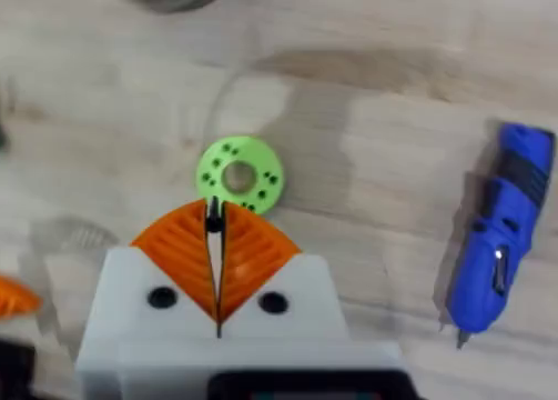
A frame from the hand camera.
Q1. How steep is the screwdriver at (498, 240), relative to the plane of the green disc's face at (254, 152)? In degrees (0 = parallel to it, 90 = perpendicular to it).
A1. 2 degrees

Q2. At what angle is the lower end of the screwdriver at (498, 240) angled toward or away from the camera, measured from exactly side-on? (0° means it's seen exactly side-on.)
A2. away from the camera by 7 degrees

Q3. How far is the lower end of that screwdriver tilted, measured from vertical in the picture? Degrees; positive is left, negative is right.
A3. 20

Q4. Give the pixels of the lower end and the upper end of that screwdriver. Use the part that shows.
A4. (459, 348) and (541, 126)

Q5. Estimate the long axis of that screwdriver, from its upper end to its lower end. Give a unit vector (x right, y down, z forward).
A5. x=-0.25, y=0.96, z=0.15

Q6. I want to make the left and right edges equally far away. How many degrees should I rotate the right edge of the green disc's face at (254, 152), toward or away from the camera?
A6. turn it toward the camera by 1 degree

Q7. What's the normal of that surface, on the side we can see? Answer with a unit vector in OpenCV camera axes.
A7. x=0.08, y=0.22, z=-0.97

